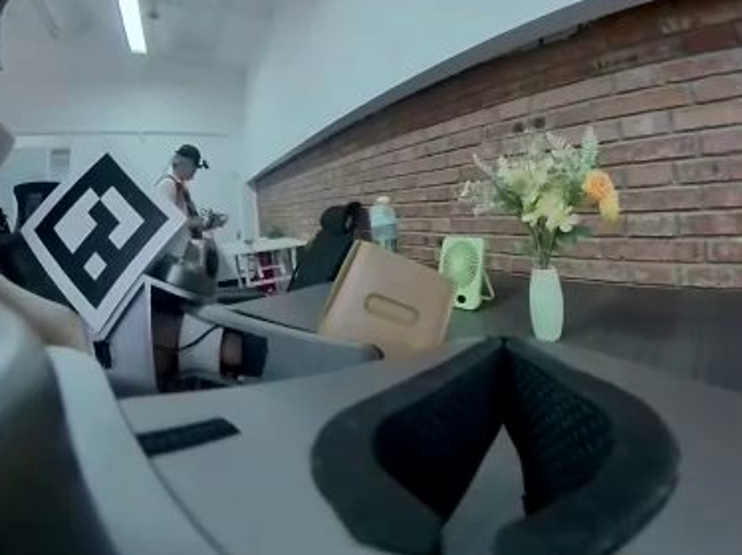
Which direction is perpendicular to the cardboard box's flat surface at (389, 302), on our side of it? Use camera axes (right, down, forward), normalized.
x=0.13, y=-0.06, z=-0.99

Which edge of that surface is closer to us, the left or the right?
left

